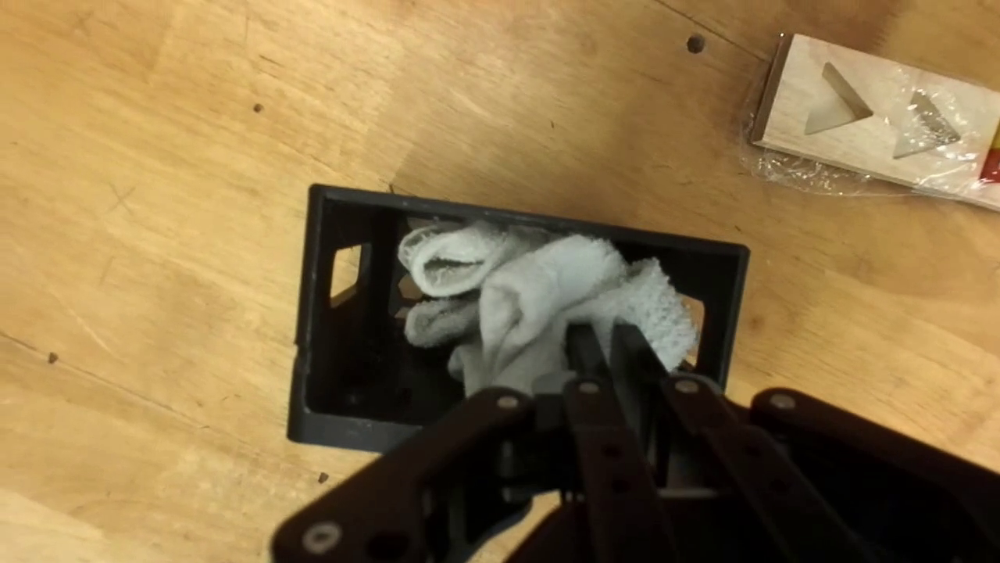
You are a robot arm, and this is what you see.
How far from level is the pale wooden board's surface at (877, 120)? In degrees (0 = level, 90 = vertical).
2 degrees

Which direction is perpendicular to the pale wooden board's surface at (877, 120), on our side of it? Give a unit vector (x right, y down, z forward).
x=0.04, y=0.16, z=-0.99

